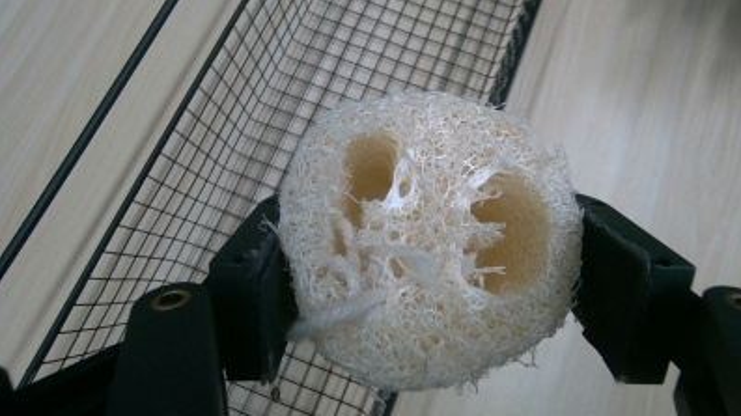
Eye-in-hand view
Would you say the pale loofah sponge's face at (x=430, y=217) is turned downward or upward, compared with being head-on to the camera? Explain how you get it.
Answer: Normal (right, down, forward): [0.05, -0.26, -0.96]
Result: up
